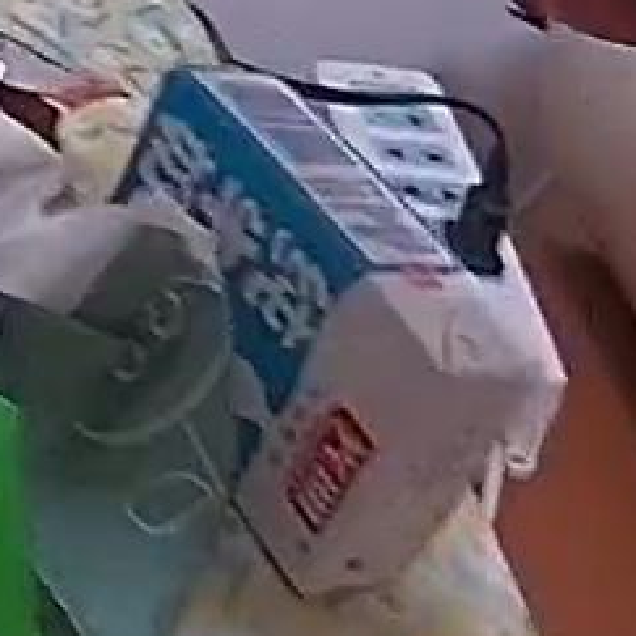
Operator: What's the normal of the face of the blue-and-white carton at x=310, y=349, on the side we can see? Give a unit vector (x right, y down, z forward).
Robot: [-0.63, 0.02, -0.77]
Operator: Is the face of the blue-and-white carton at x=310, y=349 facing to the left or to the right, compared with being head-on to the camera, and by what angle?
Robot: left by 40 degrees
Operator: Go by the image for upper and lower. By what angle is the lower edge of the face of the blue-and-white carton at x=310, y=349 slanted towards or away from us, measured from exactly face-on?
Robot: away by 2 degrees
